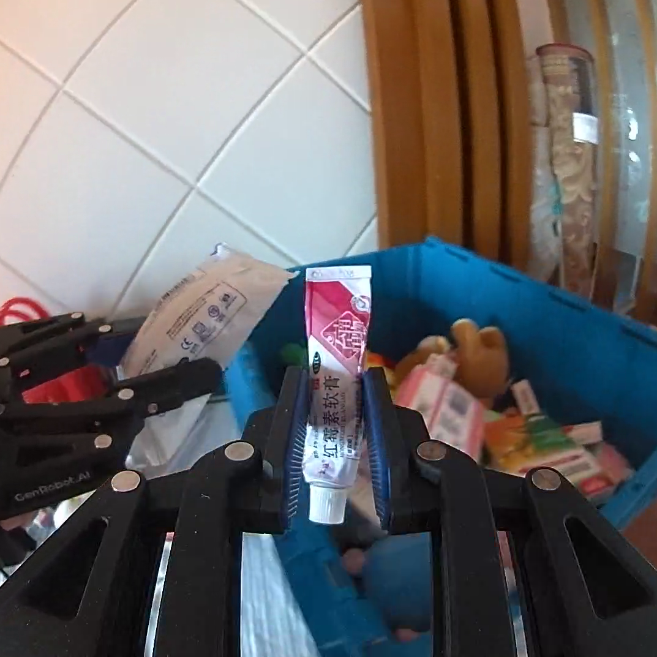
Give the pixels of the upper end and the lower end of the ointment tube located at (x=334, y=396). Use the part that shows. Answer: (x=338, y=265) and (x=329, y=526)
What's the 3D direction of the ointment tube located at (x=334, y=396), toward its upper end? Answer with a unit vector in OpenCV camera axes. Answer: (0.04, -0.99, 0.14)
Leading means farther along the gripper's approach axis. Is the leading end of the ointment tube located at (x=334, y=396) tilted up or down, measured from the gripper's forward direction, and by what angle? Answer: Up by 60 degrees.
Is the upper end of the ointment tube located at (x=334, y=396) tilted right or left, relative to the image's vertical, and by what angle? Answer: Right by 2 degrees.
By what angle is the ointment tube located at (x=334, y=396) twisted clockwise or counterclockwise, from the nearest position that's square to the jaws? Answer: Clockwise by 2 degrees.
